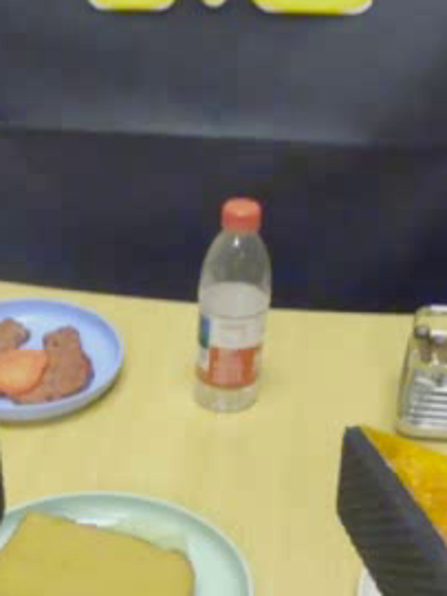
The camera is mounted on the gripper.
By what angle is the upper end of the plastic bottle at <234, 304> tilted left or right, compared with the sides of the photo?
right by 4°
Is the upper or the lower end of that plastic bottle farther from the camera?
lower
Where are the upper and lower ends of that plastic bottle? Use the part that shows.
<241, 198> and <226, 410>
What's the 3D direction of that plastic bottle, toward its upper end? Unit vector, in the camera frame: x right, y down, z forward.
x=0.04, y=-0.90, z=-0.43
